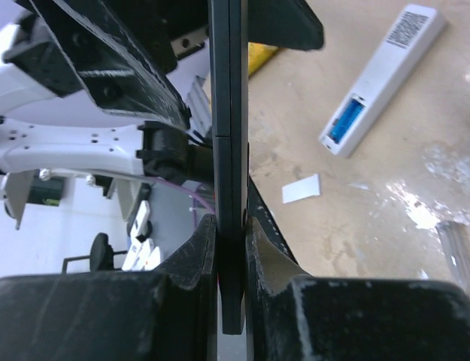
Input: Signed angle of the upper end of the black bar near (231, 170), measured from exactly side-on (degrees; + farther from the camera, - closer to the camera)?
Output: -22
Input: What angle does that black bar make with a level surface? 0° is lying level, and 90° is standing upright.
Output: 20 deg
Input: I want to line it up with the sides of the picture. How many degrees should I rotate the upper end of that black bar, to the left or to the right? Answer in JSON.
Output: {"turn": "none", "degrees": 0}
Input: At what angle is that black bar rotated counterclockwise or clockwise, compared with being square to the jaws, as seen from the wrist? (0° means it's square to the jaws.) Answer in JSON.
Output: {"direction": "none", "degrees": 0}
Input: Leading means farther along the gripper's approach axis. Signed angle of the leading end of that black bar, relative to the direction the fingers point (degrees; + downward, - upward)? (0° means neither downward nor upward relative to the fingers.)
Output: -59
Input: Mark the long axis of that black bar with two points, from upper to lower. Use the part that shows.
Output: (230, 0) and (231, 333)
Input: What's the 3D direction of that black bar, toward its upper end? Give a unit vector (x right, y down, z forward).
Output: x=0.00, y=-0.95, z=-0.31
